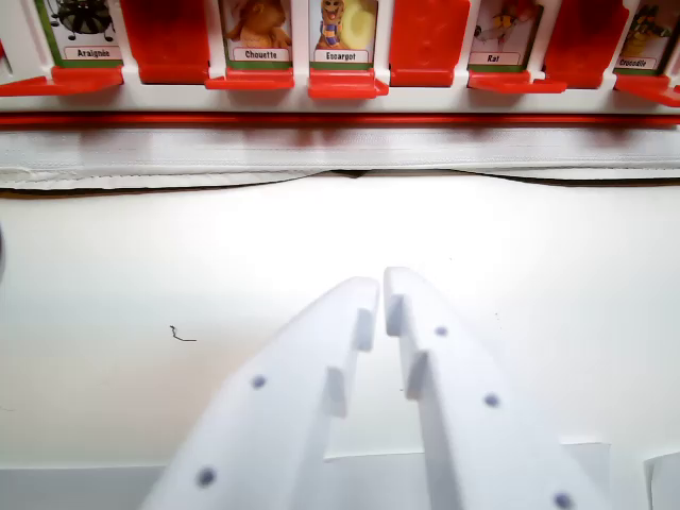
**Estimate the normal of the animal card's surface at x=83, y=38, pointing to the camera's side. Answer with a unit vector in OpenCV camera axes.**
x=0.09, y=0.62, z=-0.78

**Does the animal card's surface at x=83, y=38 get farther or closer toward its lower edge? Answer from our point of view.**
Farther.

